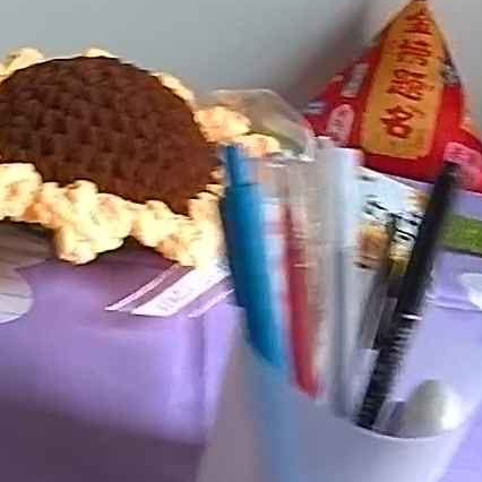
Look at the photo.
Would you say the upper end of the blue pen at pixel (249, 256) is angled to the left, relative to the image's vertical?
yes
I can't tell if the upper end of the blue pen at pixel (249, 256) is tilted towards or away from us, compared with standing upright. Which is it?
away
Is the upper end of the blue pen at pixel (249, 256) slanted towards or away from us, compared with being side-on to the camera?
towards
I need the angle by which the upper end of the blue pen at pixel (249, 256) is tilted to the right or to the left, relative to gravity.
24° left
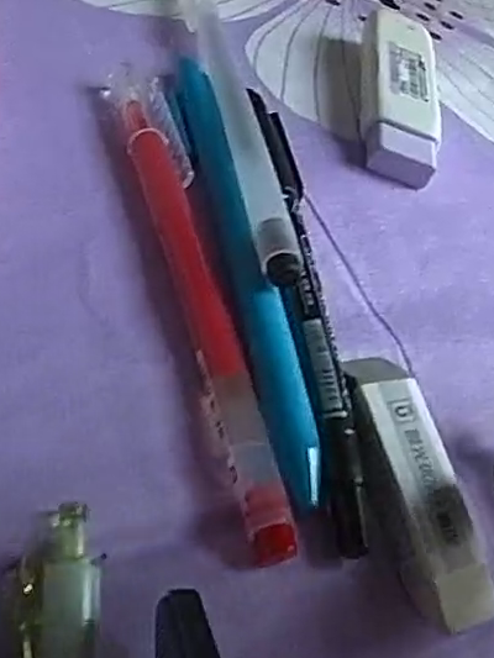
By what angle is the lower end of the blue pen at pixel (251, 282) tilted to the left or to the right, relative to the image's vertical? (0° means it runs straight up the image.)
16° right
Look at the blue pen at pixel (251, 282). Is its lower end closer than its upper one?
yes
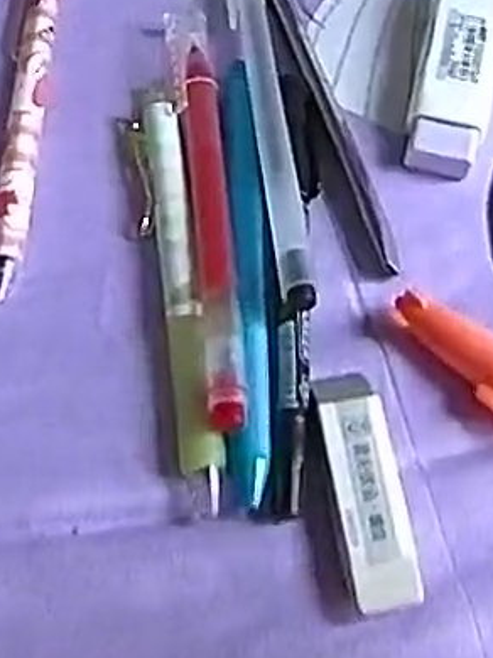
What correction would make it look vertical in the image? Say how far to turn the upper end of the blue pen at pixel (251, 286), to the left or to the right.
turn it 3° right
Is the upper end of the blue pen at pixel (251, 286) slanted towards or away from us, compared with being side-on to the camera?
away
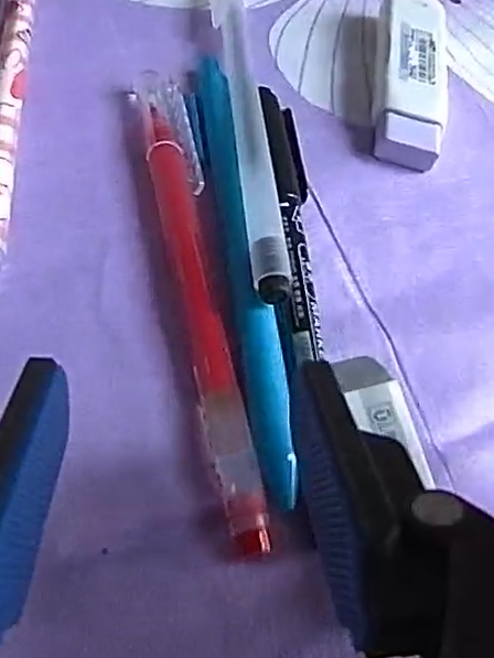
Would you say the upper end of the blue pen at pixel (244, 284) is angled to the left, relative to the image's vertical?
yes
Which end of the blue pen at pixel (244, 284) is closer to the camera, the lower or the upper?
lower
